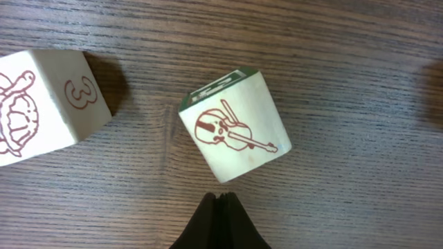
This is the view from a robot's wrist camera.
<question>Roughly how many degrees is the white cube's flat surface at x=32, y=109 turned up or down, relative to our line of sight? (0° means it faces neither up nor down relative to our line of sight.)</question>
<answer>down by 20°</answer>
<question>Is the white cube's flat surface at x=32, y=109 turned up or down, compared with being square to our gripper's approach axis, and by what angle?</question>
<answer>up by 7°</answer>
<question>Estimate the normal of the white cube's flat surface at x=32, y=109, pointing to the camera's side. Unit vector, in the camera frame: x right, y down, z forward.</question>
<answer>x=0.06, y=0.33, z=-0.94</answer>
